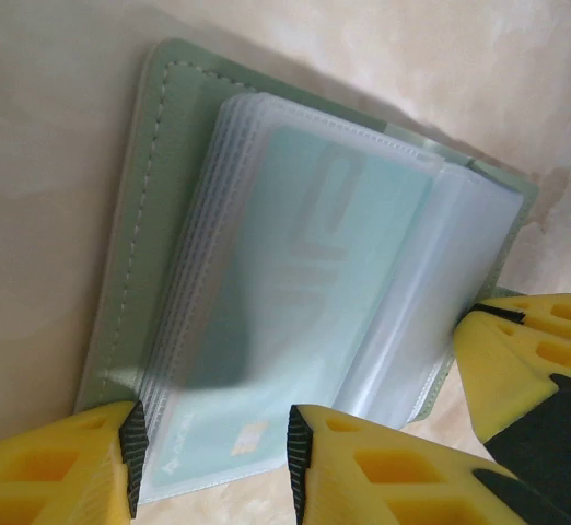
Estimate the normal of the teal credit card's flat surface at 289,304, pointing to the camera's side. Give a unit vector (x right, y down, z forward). x=0.66, y=0.39, z=-0.64
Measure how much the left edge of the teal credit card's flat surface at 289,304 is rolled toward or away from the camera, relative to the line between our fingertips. 34° toward
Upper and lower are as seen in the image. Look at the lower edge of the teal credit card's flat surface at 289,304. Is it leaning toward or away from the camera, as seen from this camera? Away
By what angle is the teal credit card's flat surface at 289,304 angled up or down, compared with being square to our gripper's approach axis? 2° down
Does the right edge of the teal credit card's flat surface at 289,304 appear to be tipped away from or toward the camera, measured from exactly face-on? Away
